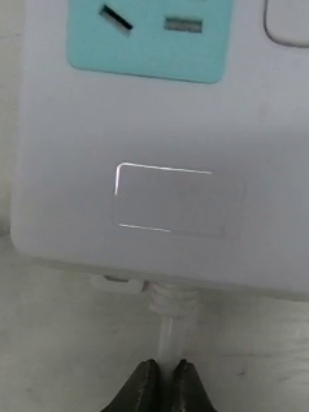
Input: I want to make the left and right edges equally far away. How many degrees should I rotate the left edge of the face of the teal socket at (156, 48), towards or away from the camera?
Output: turn it 7° towards the camera
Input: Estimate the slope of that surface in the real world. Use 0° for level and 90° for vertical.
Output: 3°
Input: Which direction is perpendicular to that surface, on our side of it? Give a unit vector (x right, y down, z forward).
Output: (-0.13, -0.03, -0.99)
